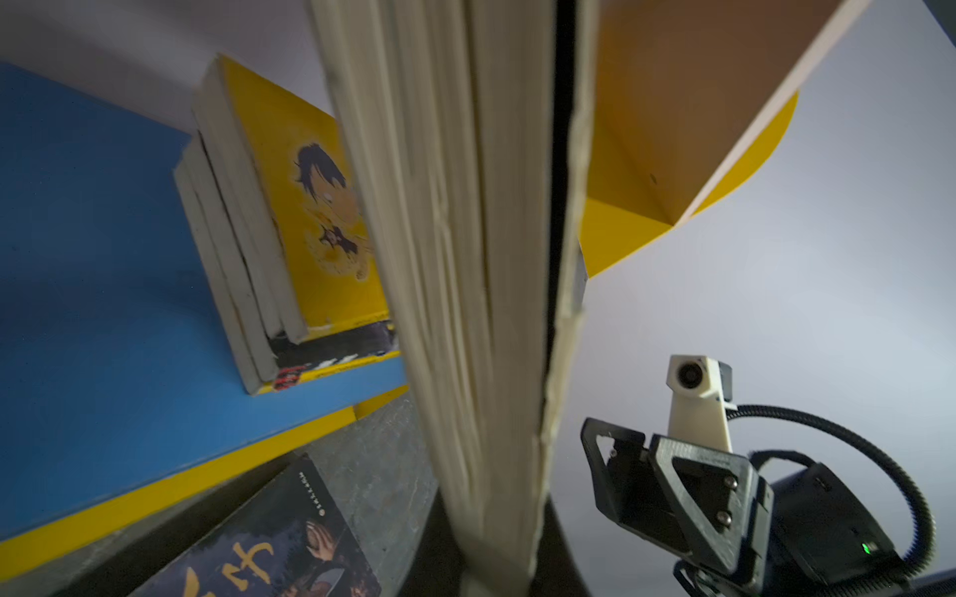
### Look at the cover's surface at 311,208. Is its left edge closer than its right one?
yes

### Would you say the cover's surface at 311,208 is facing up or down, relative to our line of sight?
up

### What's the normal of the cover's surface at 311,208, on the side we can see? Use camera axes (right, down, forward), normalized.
x=0.88, y=-0.34, z=-0.34

